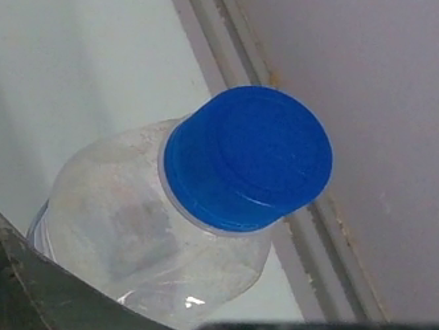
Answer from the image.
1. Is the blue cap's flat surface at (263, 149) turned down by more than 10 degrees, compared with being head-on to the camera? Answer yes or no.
no
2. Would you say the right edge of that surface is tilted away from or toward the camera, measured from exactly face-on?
away
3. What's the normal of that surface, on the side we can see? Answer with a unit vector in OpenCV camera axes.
[0.37, -0.29, -0.88]
